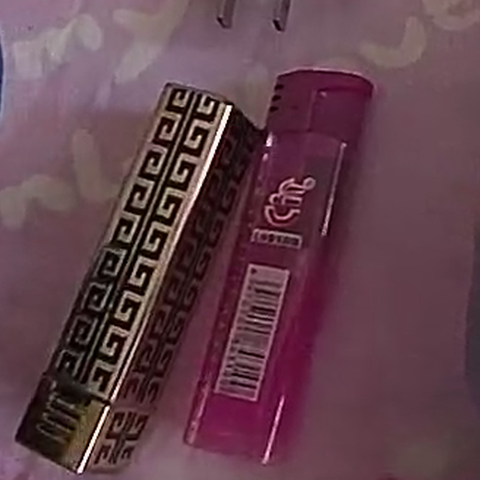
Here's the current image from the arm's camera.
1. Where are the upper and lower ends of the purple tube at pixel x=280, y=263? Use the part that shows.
x=323, y=67 and x=233, y=456
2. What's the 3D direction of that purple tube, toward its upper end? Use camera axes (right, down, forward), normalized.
(0.23, -0.97, 0.13)
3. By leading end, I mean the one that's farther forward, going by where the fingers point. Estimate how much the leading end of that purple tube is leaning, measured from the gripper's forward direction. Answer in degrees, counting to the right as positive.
16
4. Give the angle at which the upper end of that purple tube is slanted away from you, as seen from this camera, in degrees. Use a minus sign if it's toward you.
7
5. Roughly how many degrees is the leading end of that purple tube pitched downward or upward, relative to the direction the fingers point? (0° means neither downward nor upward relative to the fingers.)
38° up
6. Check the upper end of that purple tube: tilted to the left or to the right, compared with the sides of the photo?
right
